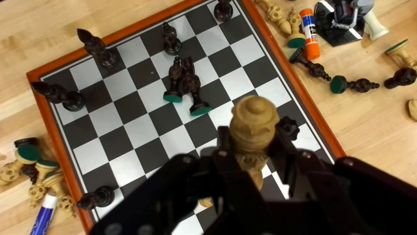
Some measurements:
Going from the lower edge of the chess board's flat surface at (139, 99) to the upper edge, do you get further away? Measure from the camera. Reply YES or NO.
YES
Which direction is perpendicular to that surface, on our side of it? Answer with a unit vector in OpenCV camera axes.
x=-0.01, y=-0.18, z=-0.98
